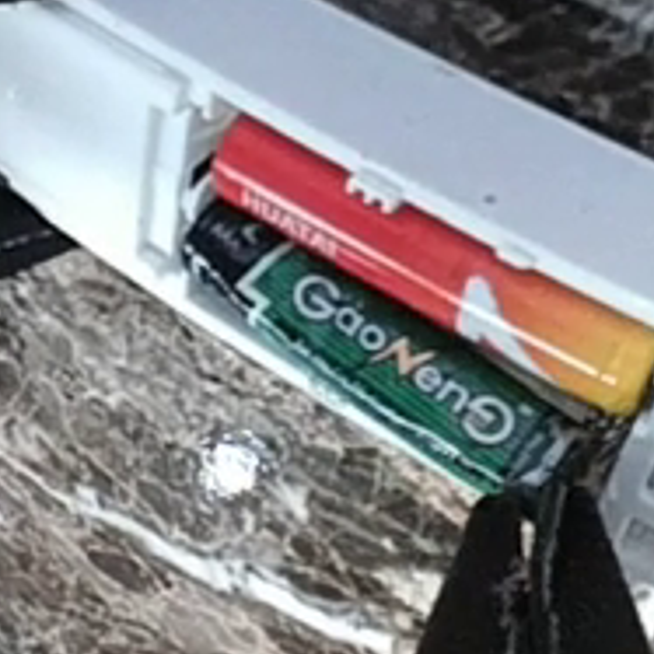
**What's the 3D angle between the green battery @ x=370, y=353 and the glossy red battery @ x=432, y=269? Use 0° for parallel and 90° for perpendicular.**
3°

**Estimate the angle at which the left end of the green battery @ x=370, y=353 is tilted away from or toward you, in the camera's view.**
Away by 17°

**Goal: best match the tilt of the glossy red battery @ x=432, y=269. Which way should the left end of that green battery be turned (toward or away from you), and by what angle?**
Turn it toward me by 1°

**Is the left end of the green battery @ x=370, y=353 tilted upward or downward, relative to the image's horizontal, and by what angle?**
Up by 34°

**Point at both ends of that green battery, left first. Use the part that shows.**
x=191, y=226 and x=555, y=472

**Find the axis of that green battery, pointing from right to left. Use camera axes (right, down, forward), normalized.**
(-0.78, -0.54, 0.32)

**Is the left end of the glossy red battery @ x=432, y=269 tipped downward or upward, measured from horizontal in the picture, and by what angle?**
Up by 29°

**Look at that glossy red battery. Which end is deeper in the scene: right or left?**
Left

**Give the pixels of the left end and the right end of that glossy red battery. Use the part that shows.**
x=219, y=144 and x=650, y=386

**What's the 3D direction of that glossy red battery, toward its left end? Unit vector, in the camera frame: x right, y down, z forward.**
(-0.81, -0.50, 0.31)

